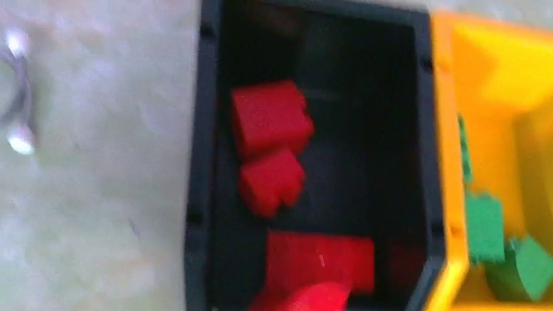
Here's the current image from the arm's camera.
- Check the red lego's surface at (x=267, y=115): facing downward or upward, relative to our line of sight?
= upward
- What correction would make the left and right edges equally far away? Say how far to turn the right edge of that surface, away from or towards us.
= turn it 9 degrees towards us
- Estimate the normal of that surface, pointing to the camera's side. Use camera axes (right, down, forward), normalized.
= [0.16, -0.40, -0.90]
